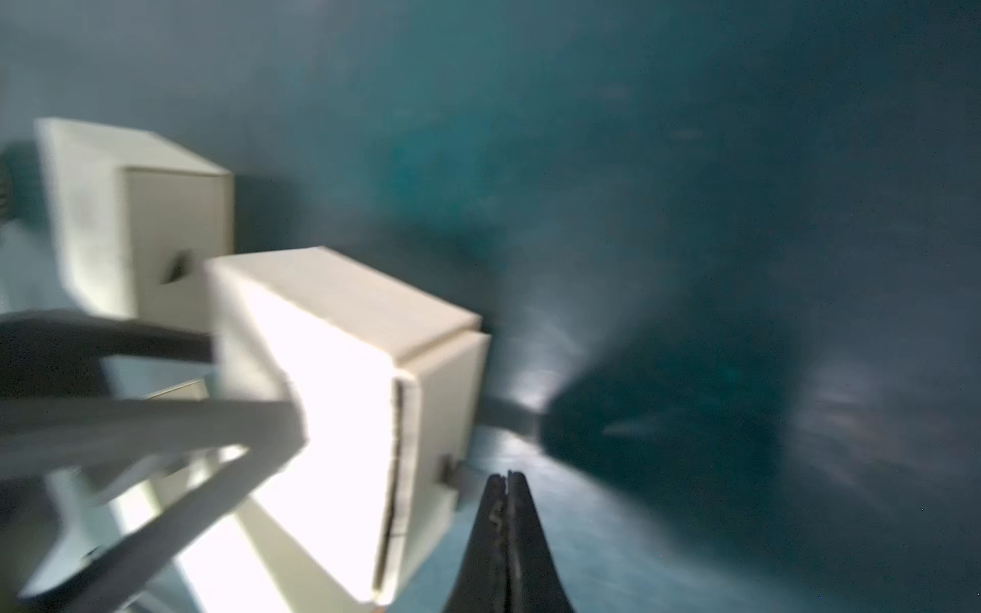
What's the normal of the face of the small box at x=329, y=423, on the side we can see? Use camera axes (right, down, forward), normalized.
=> x=-0.48, y=0.18, z=-0.86
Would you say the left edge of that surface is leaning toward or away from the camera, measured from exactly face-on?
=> Away
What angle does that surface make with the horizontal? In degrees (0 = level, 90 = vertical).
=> 1 degree
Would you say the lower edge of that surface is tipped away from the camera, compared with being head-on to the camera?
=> Yes
